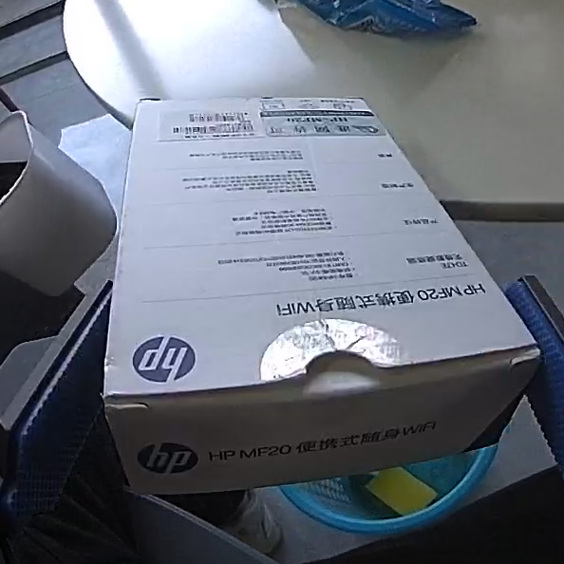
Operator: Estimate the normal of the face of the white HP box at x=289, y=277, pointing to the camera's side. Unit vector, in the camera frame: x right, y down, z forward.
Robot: (0.02, -0.74, -0.67)
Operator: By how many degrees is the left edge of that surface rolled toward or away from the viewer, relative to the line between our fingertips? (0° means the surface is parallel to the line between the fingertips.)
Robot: 2° toward.
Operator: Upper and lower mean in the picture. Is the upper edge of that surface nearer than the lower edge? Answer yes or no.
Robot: No.
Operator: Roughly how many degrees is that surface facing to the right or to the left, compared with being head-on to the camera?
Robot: 2° right.
